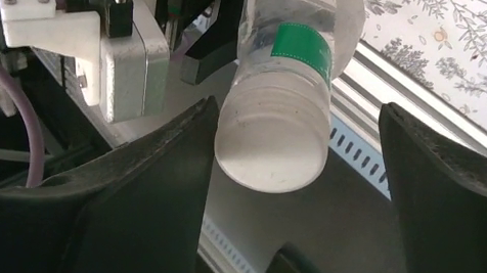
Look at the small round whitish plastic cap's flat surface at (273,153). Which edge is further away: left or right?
left

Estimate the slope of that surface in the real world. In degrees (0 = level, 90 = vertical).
35 degrees

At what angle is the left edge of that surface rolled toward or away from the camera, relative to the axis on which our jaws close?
away by 3 degrees

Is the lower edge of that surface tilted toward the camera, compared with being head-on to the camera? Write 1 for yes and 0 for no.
0

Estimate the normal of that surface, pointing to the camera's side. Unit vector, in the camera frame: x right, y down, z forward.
[-0.19, 0.58, -0.80]

